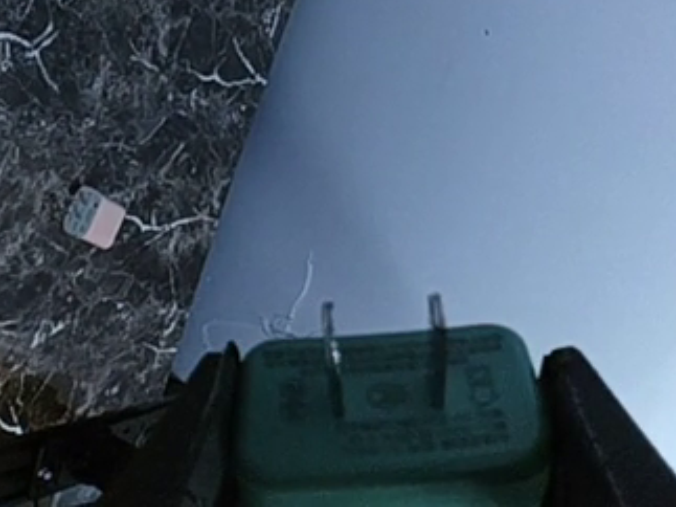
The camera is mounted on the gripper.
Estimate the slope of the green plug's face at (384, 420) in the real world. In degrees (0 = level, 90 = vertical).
87 degrees.
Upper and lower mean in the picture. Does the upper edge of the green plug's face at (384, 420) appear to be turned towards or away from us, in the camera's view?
Away.
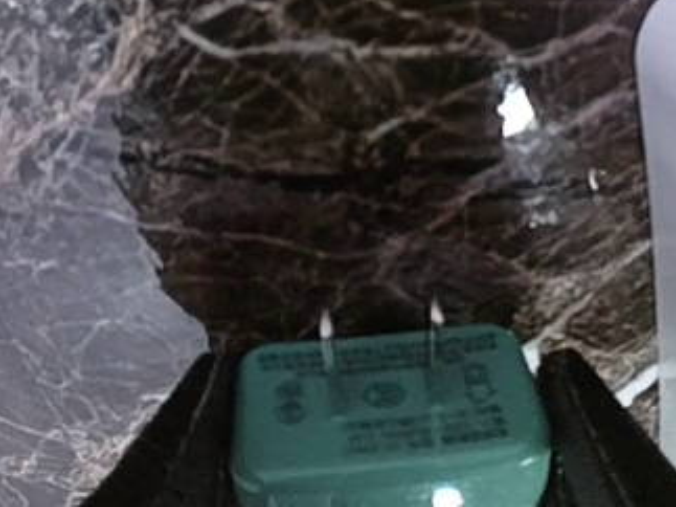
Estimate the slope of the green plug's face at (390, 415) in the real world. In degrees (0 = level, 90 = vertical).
81 degrees.
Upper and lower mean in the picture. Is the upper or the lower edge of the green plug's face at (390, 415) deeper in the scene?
Upper.
